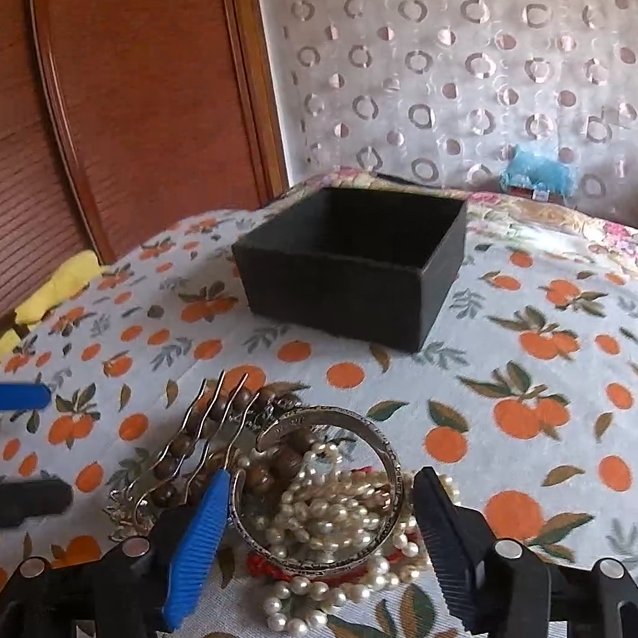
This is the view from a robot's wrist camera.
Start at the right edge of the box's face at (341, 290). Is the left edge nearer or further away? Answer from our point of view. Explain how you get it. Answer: Normal (right, down, forward): (-0.48, 0.57, -0.66)
Result: Further away.
